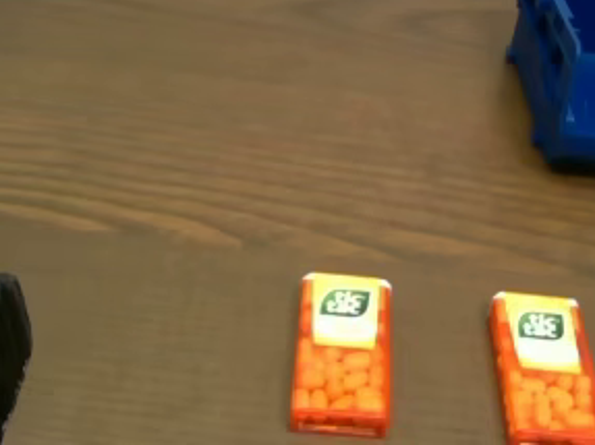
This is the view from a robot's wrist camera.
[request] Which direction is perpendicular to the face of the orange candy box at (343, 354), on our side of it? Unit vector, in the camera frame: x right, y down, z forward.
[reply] x=-0.01, y=-0.67, z=-0.74
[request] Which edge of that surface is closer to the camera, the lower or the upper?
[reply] lower
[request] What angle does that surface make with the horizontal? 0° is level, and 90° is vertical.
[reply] 5 deg
